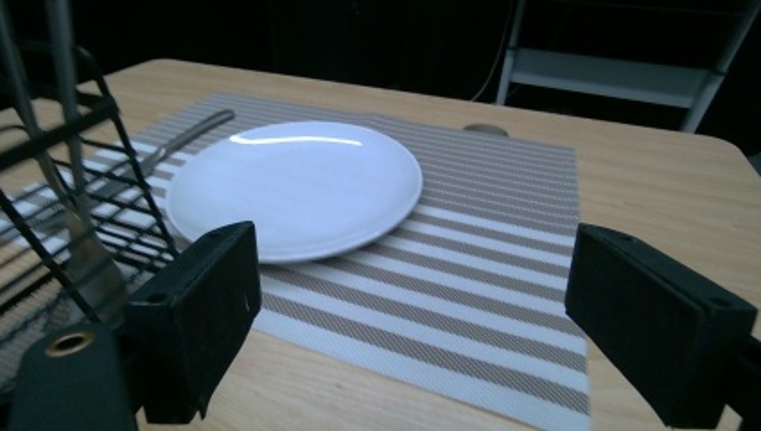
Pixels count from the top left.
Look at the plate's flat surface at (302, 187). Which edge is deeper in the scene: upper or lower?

Upper.

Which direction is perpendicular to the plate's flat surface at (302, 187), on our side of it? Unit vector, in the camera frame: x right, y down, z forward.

x=0.01, y=-0.79, z=-0.62

